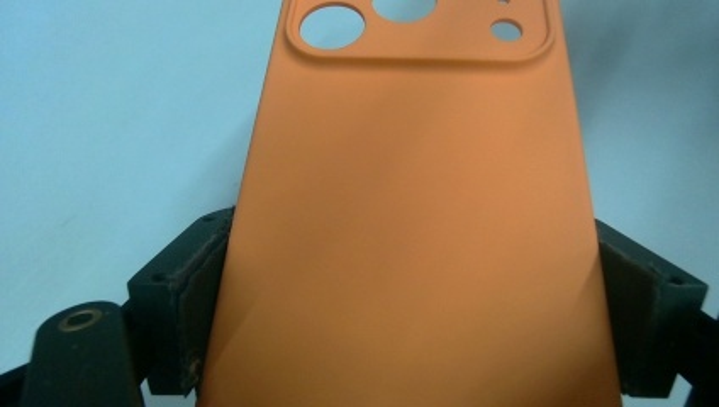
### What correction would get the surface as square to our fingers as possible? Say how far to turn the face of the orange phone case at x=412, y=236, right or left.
turn it 2 deg right

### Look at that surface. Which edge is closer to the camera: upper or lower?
the lower edge

